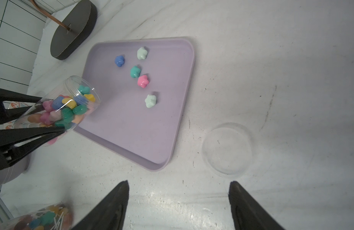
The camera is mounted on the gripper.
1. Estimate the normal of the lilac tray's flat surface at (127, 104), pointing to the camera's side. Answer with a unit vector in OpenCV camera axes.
[-0.41, -0.16, -0.90]
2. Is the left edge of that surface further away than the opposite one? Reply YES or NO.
YES
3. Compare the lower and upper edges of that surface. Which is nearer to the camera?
Lower
